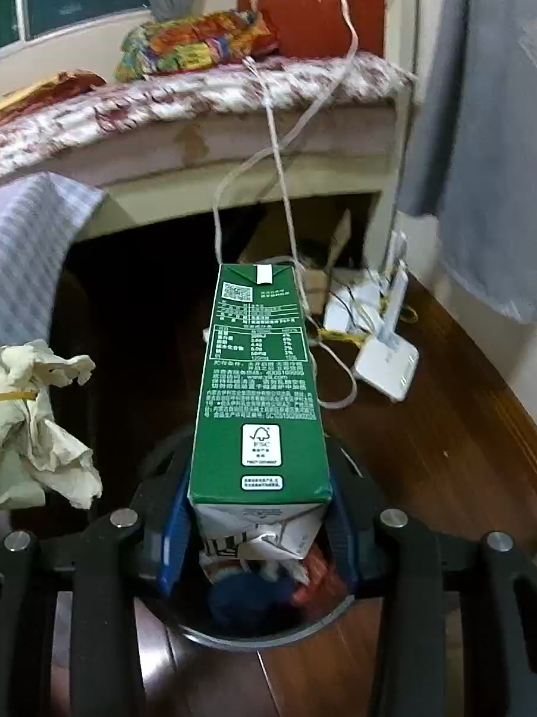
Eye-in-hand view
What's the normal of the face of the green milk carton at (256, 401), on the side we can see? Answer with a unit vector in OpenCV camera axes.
x=0.05, y=-0.75, z=-0.66
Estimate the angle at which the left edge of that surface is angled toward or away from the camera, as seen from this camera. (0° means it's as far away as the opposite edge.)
2° toward the camera
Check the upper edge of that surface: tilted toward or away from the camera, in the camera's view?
Away from the camera
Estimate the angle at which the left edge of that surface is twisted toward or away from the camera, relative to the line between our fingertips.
1° toward the camera
